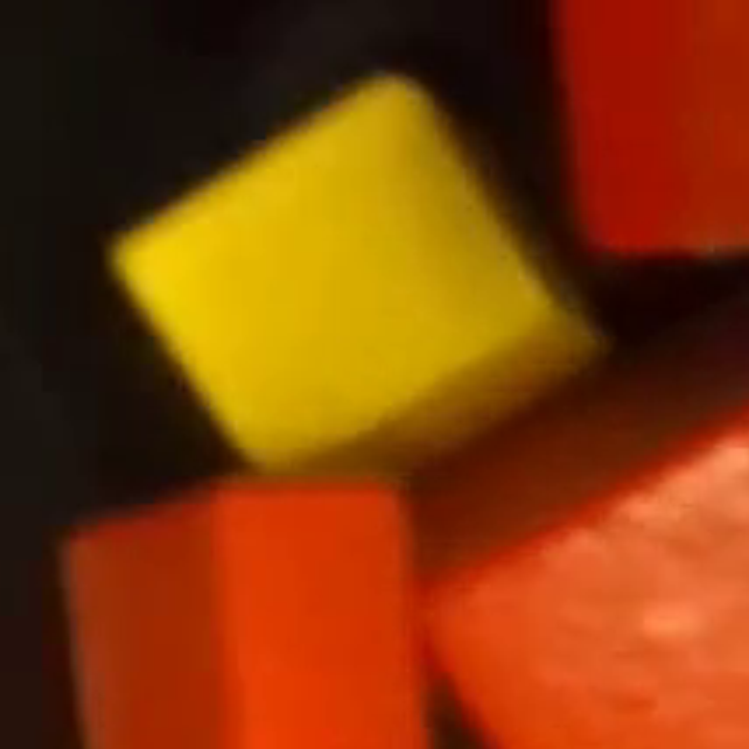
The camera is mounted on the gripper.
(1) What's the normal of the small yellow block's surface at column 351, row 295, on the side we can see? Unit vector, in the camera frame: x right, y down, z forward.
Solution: (-0.01, 0.27, -0.96)
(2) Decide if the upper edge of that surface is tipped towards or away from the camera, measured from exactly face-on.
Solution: towards
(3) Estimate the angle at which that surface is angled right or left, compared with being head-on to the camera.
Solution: 1 deg left
